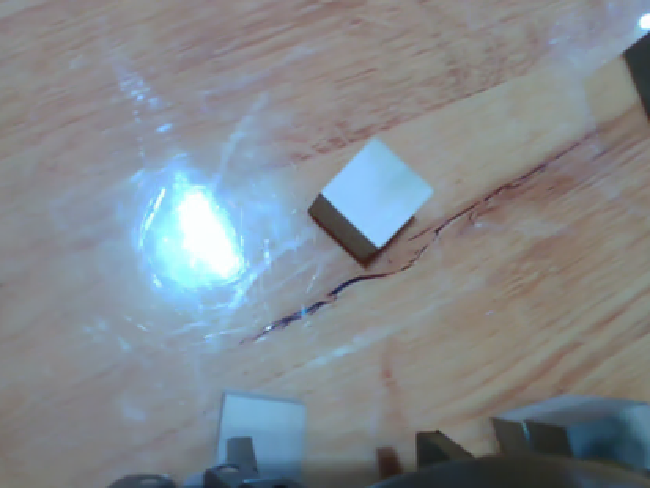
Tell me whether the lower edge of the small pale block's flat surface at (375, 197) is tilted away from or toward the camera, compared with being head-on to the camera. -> Toward the camera.
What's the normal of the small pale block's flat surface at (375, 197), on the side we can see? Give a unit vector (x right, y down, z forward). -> x=0.14, y=-0.14, z=-0.98
